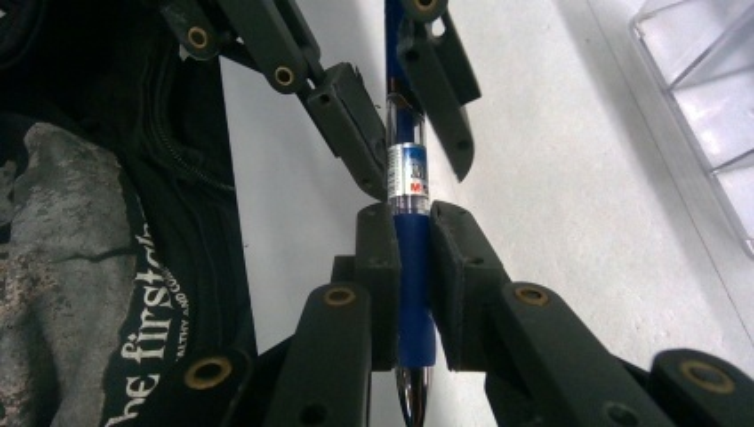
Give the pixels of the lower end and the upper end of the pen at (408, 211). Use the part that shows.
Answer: (424, 424) and (392, 0)
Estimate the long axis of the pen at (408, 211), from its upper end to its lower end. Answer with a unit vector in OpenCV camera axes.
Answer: x=0.06, y=0.98, z=-0.19
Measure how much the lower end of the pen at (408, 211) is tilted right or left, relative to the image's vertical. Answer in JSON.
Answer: {"direction": "right", "degrees": 4}
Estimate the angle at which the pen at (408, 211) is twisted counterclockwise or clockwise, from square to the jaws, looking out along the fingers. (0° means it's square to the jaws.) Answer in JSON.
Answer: {"direction": "counterclockwise", "degrees": 4}
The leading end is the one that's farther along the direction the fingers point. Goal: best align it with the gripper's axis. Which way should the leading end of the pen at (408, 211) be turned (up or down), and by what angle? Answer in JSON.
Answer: {"turn": "down", "degrees": 61}
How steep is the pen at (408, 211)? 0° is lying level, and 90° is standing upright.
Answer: 3 deg
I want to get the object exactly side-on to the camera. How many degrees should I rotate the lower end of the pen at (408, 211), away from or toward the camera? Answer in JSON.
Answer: {"turn": "away", "degrees": 14}
